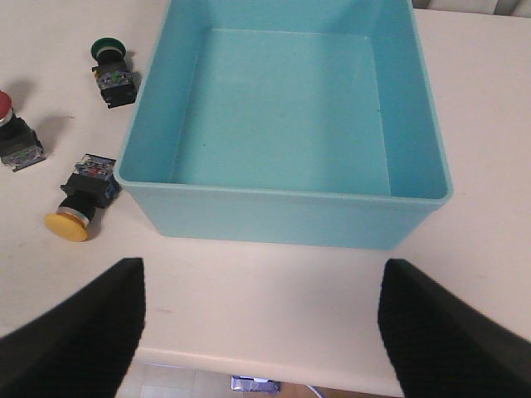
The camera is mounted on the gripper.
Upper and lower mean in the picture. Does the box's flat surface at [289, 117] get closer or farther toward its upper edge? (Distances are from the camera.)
Farther

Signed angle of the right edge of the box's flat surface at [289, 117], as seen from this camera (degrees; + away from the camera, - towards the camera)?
4

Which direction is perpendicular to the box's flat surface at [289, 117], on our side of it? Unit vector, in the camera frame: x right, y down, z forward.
x=0.01, y=-0.51, z=-0.86

